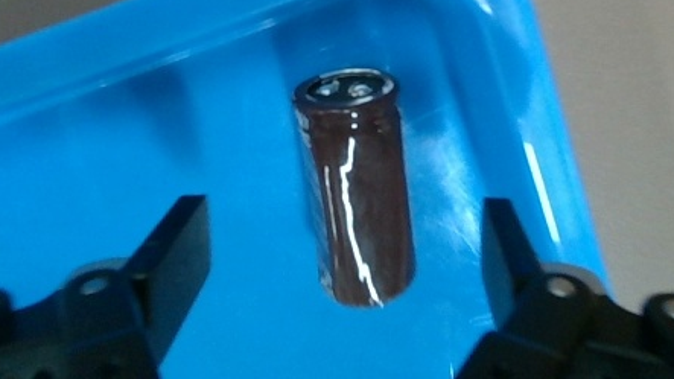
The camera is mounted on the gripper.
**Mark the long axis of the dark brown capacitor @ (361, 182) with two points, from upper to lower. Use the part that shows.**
(348, 68) and (376, 307)

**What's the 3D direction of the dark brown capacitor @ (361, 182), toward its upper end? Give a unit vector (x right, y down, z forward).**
[-0.12, -0.87, -0.48]

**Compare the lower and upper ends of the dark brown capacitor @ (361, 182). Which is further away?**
the lower end

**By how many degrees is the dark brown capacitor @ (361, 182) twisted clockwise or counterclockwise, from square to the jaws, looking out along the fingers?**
5 degrees counterclockwise

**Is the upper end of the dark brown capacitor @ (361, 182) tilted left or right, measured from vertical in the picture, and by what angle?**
7 degrees left

